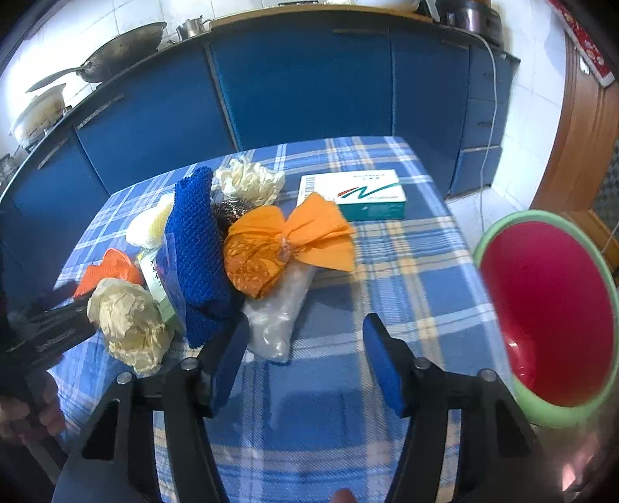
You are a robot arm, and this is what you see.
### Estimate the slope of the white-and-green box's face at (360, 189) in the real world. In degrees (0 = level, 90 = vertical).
1 deg

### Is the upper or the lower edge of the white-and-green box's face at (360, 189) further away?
upper

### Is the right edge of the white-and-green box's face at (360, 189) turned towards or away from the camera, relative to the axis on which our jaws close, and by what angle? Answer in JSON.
{"direction": "towards", "degrees": 10}

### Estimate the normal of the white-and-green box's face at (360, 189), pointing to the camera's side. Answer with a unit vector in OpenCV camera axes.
[-0.16, -0.63, -0.76]

